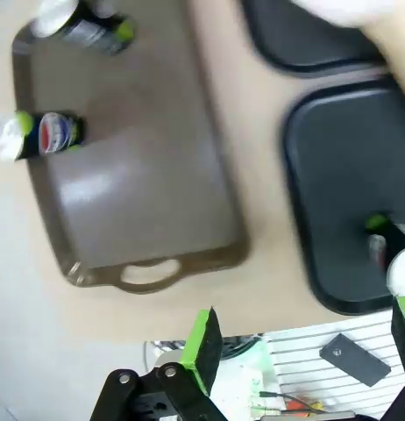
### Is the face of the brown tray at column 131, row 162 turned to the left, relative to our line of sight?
yes

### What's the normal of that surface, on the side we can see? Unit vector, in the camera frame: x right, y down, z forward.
x=-0.29, y=0.25, z=-0.92

